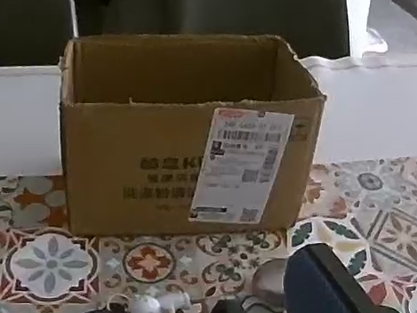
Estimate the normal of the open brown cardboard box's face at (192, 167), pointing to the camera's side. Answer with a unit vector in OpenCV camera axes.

[0.13, 0.58, -0.81]

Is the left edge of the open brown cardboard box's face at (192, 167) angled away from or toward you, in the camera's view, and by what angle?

8° toward.

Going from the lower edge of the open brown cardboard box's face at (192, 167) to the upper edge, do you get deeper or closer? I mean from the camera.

Closer.

